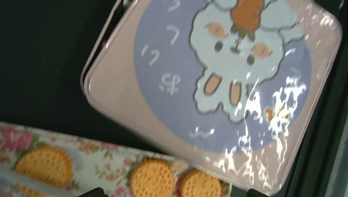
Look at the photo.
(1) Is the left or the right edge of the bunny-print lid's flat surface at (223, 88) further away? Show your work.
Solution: Normal (right, down, forward): (0.13, -0.12, -0.98)
Result: right
